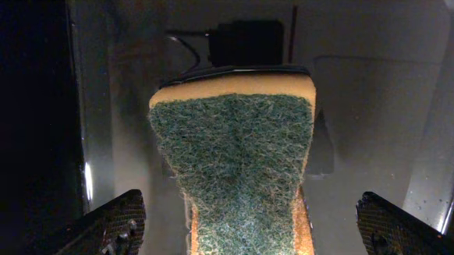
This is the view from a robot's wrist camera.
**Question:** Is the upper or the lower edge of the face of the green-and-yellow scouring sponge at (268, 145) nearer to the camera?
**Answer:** upper

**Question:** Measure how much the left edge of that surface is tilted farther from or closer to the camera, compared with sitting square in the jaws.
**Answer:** farther by 4 degrees

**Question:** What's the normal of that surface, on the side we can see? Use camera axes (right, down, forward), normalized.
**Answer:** x=-0.15, y=0.38, z=-0.91

